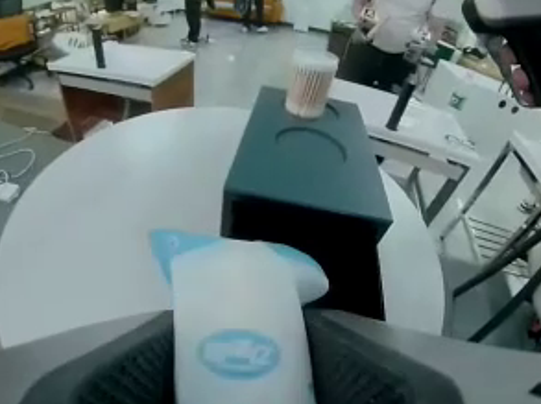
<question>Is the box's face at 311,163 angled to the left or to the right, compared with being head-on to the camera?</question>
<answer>Right.</answer>
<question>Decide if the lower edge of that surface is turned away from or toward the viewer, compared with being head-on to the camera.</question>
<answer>Toward.</answer>
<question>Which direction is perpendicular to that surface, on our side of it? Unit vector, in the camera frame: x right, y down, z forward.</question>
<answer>x=0.15, y=-0.69, z=-0.71</answer>
